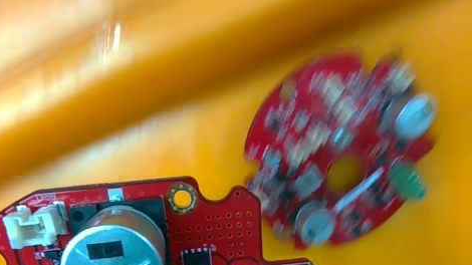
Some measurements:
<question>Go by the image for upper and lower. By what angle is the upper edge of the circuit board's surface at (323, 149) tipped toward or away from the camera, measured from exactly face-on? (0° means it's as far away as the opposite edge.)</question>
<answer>14 degrees toward the camera</answer>
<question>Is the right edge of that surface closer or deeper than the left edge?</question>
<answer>deeper</answer>
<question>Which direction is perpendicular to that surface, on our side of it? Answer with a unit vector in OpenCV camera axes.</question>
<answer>[0.12, 0.18, -0.98]</answer>
